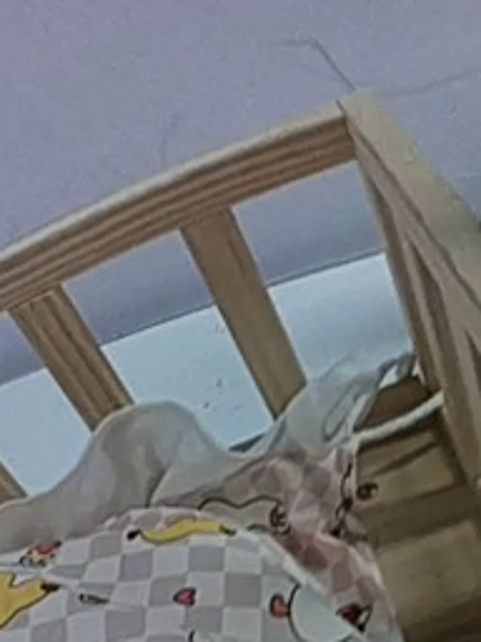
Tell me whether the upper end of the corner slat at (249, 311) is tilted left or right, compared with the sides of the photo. Left.
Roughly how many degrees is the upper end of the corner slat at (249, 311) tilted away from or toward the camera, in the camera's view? 33 degrees toward the camera.
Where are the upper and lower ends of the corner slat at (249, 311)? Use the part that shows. (204, 217) and (293, 405)
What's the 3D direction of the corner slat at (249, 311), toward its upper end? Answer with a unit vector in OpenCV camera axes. (-0.37, -0.76, -0.54)
